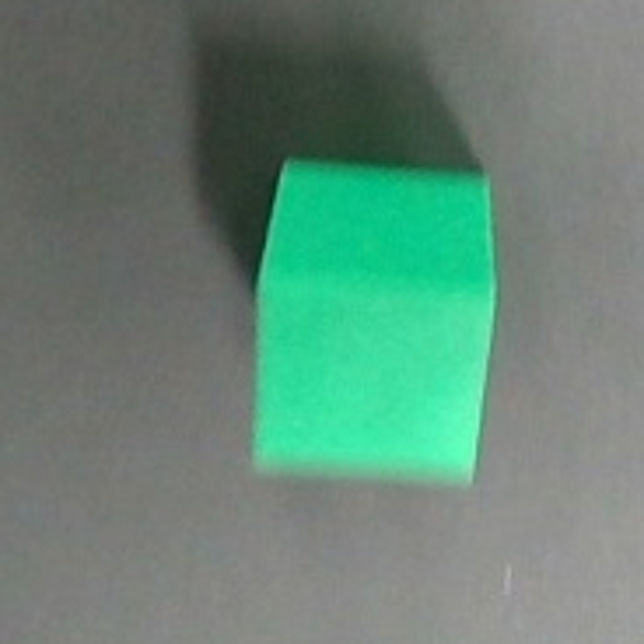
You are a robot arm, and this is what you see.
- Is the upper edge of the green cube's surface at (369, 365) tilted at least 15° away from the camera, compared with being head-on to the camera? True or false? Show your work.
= Normal (right, down, forward): [-0.09, 0.52, -0.85]
Result: False
